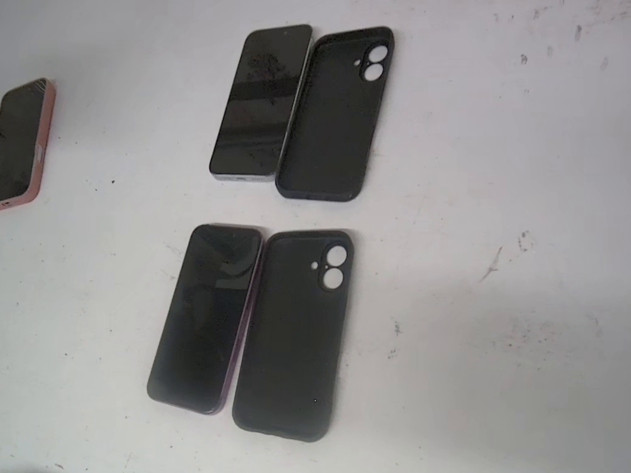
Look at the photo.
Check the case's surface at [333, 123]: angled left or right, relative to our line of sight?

left

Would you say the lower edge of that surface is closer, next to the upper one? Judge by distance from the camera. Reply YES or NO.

YES

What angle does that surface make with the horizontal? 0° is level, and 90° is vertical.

1 degree

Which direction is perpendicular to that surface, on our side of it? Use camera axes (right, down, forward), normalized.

(-0.26, -0.51, -0.82)

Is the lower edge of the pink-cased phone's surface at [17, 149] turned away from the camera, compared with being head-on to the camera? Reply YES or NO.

NO

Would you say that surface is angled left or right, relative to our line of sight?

left

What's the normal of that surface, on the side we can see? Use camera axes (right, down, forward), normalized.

(-0.26, -0.48, -0.84)

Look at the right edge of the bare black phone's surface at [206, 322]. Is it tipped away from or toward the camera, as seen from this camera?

toward the camera

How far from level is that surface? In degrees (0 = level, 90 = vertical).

1 degree

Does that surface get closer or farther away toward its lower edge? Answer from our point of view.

closer

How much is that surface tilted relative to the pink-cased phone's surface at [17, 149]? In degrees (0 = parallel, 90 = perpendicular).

0 degrees

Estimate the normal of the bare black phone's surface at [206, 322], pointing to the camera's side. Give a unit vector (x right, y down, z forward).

(-0.27, -0.48, -0.83)

